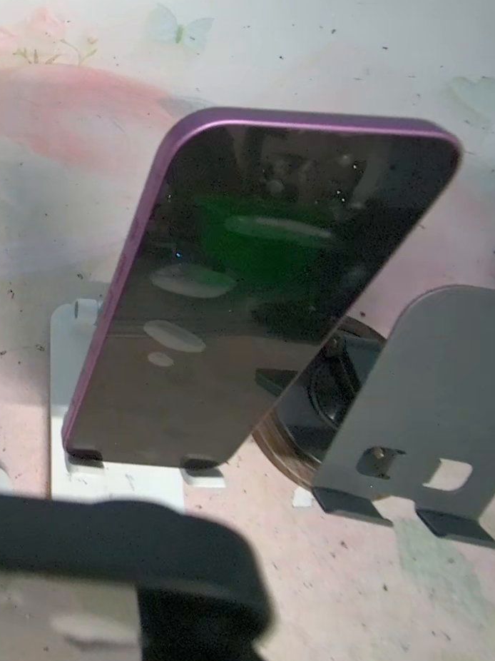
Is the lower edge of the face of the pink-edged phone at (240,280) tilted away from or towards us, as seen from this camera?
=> away
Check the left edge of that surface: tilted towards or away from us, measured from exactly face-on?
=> towards
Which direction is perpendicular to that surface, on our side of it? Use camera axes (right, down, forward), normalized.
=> (0.32, 0.73, -0.61)
